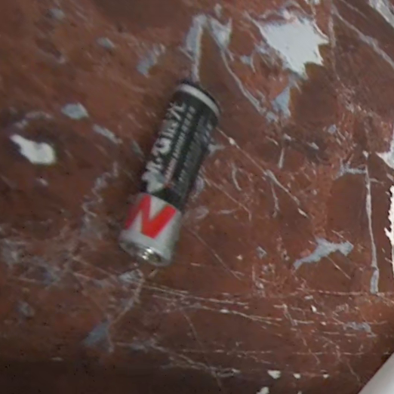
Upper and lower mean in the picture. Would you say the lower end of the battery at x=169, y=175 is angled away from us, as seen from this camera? No.
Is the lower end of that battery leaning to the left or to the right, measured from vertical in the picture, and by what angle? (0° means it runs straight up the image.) 18 deg to the left.
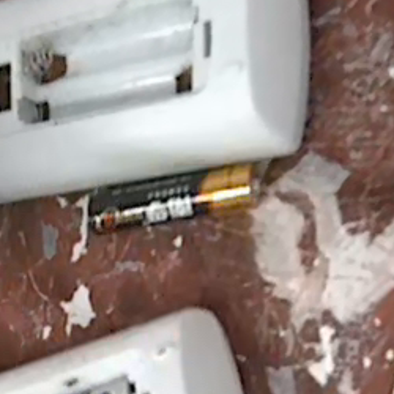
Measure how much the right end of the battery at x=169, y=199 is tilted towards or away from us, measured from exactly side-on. 20 deg towards us.
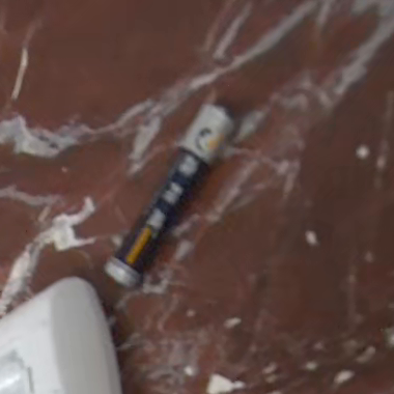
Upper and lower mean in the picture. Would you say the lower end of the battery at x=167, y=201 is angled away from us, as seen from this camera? No.
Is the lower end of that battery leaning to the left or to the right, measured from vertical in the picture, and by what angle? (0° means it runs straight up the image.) 32 deg to the left.
